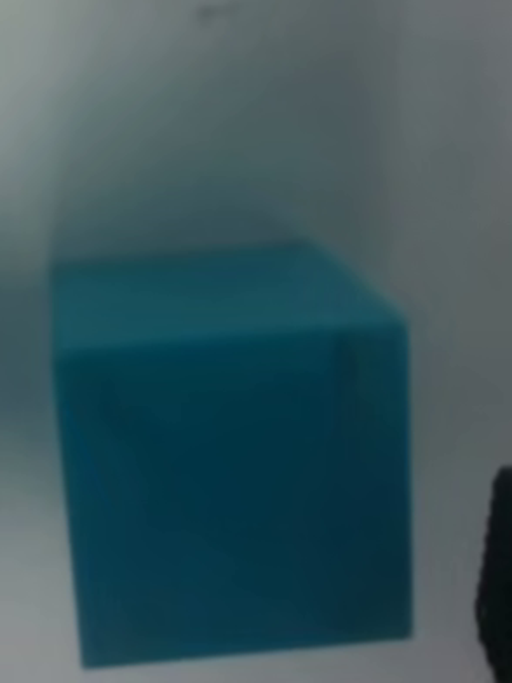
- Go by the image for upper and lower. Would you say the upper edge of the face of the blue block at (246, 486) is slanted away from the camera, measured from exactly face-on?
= No.
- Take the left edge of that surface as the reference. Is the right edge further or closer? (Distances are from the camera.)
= Further.
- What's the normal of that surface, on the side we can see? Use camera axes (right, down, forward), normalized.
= (0.19, 0.23, -0.95)
